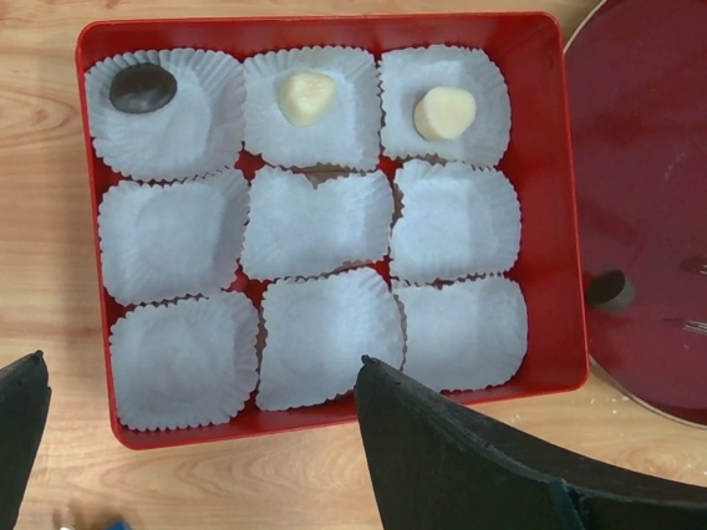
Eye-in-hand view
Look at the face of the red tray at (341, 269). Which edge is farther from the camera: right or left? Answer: the right edge
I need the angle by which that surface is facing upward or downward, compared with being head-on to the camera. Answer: upward by 4°
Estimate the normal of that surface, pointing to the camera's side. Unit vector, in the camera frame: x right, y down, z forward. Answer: (0.42, -0.07, -0.91)
